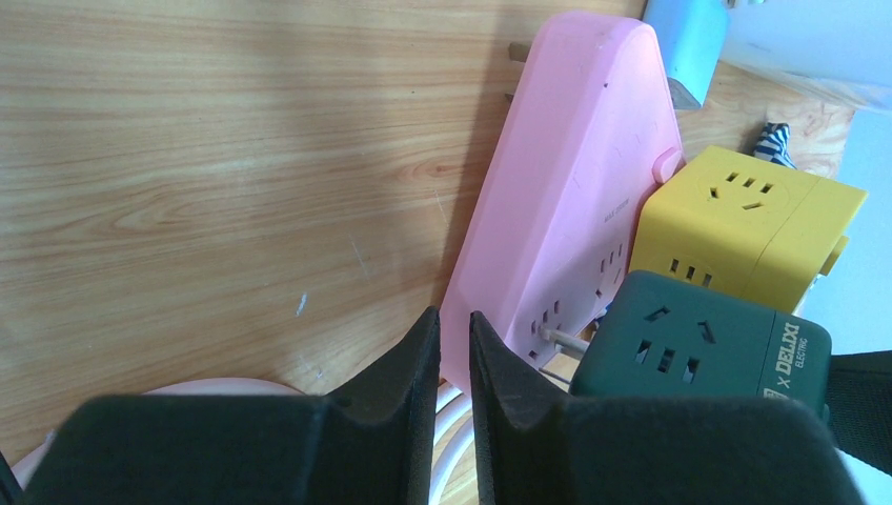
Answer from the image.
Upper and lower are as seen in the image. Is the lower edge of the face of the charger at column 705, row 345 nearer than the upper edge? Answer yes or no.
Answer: Yes.
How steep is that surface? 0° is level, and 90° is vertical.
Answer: 75°.
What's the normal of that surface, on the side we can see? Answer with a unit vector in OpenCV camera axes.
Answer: (-0.13, -0.72, -0.69)
